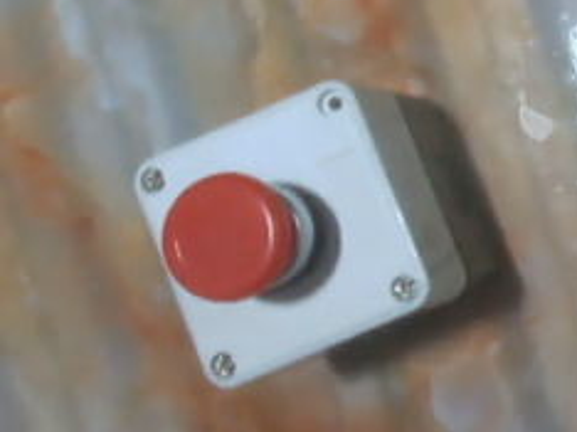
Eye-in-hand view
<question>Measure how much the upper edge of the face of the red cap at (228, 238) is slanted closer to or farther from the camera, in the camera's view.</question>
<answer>closer by 3°</answer>
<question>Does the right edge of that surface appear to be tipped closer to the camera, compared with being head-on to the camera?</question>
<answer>yep</answer>
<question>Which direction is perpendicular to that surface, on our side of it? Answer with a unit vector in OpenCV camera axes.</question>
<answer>[-0.46, 0.03, -0.89]</answer>
